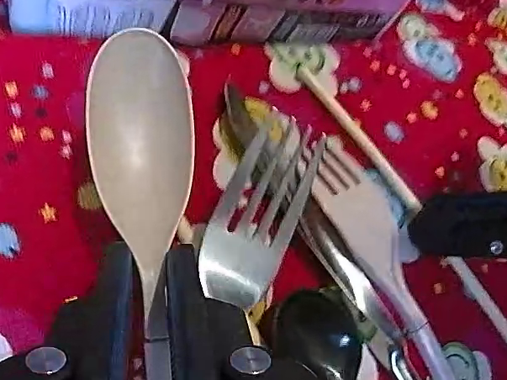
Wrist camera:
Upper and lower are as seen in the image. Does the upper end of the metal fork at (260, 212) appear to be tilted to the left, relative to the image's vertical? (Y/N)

N

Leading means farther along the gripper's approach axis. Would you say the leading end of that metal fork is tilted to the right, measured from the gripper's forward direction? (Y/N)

Y

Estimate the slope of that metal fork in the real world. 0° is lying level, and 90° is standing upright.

1 degree

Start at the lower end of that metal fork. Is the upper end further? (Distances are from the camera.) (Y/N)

Y

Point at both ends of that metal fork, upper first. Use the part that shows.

(298, 123) and (219, 300)

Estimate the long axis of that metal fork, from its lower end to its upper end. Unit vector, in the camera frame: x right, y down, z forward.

[0.34, -0.75, 0.57]

